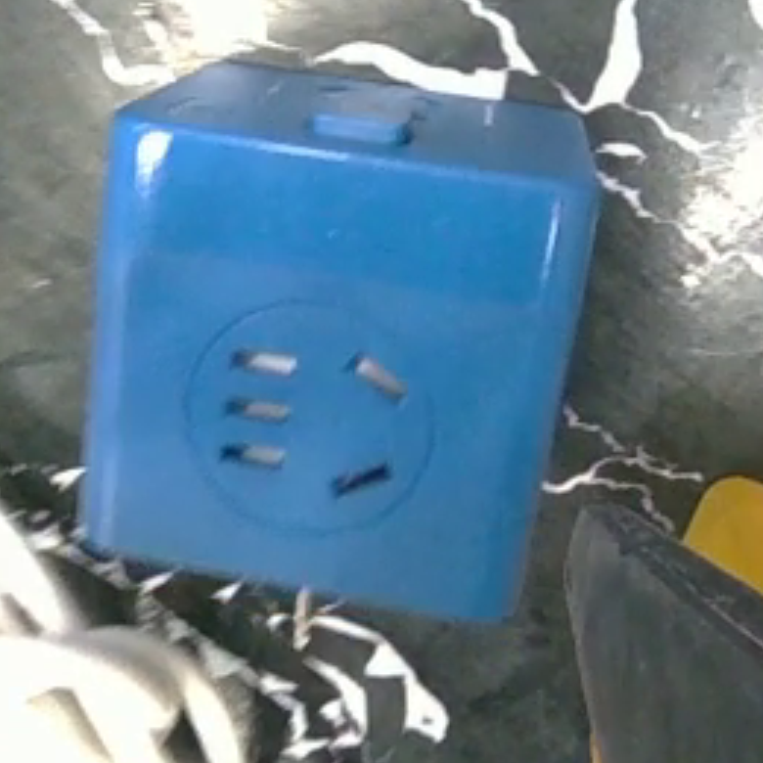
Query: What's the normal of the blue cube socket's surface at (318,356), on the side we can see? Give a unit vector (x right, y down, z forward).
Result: x=-0.08, y=0.32, z=-0.94
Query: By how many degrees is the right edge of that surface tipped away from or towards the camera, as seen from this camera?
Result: Towards by 8°
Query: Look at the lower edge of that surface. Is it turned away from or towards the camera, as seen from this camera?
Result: Away
